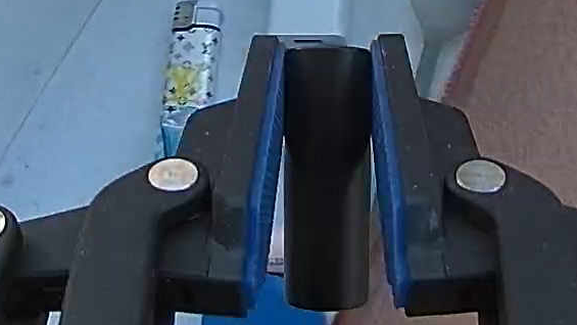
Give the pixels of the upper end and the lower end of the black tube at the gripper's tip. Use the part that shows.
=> (x=333, y=45) and (x=327, y=312)
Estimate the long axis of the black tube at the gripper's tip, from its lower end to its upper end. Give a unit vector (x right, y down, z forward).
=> [0.03, -0.99, -0.12]
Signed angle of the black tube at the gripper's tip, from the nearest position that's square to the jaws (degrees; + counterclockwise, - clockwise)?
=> -1
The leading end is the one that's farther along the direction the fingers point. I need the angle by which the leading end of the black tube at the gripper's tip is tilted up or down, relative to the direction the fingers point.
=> 57° up
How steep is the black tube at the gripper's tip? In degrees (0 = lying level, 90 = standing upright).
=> 17°
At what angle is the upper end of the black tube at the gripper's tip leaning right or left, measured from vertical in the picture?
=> 1° right
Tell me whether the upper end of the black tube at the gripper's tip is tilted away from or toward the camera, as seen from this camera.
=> toward the camera
